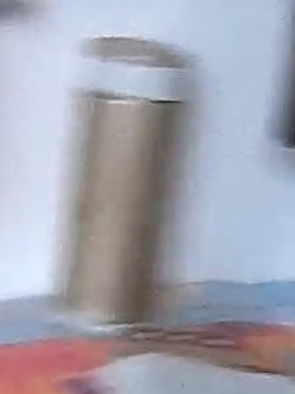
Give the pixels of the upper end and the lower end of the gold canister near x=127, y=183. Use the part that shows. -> x=144, y=38 and x=107, y=327
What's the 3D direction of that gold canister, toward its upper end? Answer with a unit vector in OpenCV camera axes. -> (0.14, -0.93, -0.35)
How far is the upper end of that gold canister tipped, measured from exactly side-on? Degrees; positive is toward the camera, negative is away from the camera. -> 21
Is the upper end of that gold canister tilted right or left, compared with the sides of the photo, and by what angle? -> Right by 7 deg.
